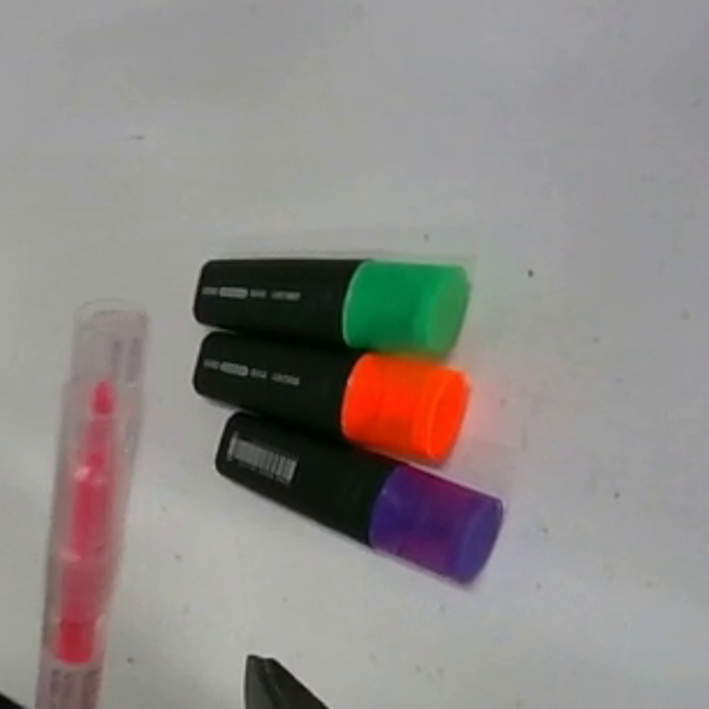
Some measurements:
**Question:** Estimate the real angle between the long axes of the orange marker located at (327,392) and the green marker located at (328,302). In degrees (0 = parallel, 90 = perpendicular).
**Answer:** 2°.

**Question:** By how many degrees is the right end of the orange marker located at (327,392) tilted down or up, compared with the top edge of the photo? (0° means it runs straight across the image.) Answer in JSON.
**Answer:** {"direction": "down", "degrees": 12}

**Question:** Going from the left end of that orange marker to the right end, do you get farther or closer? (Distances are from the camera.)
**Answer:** Closer.

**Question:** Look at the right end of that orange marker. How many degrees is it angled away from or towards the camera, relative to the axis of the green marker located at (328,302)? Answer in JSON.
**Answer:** {"direction": "none", "degrees": 0}

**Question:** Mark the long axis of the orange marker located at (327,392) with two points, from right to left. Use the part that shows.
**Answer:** (462,422) and (197,363)

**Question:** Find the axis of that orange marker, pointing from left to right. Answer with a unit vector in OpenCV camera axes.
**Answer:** [0.76, 0.15, -0.63]

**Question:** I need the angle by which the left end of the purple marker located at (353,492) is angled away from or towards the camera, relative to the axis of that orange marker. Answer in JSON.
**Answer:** {"direction": "none", "degrees": 0}

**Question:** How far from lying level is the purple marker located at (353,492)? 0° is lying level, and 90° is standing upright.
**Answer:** 3°.

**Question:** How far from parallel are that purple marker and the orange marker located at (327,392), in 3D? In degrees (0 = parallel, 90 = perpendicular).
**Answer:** 4°.

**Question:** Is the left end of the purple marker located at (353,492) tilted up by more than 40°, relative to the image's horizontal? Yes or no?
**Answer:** No.

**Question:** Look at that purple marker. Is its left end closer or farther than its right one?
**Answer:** Farther.

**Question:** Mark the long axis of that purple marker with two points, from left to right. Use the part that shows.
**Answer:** (222,438) and (491,550)

